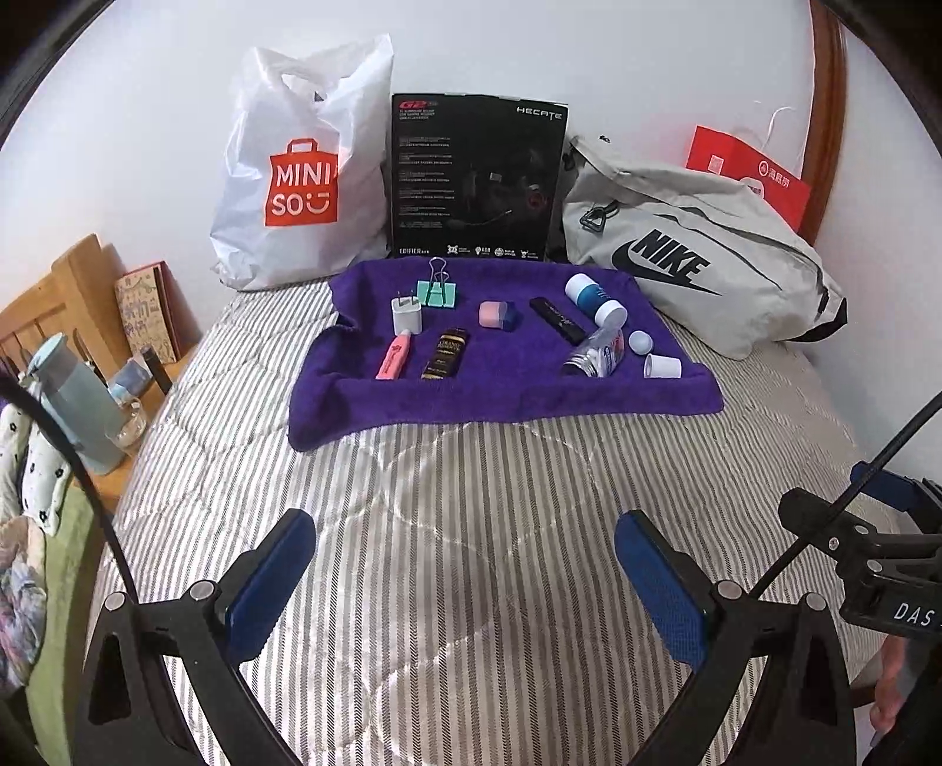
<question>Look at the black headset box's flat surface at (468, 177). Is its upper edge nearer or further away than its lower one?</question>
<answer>Nearer.</answer>
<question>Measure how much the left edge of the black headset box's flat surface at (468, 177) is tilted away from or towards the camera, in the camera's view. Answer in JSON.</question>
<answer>{"direction": "towards", "degrees": 3}</answer>
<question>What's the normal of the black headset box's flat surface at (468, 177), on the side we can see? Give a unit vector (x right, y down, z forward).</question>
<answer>x=0.05, y=0.68, z=-0.73</answer>
